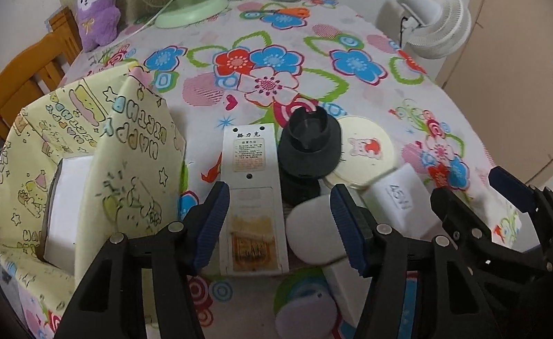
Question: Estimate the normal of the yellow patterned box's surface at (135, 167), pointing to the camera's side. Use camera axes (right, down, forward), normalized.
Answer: [0.99, -0.13, 0.04]

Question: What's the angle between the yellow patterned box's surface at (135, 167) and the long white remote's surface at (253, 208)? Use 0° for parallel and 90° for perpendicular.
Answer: 89 deg.

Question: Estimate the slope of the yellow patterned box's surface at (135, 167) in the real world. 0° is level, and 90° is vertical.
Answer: 89 deg.

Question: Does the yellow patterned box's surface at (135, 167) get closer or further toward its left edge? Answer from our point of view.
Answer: Closer.

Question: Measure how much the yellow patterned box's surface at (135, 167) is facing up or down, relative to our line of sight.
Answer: Up by 7 deg.

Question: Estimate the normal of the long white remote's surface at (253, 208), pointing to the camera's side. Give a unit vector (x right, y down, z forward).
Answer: [0.00, -0.46, -0.89]

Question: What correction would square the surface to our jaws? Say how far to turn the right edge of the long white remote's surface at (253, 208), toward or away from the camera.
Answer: Turn it away from the camera by 1 deg.

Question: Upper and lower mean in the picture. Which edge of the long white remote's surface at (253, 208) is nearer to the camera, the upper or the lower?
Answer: The lower edge.

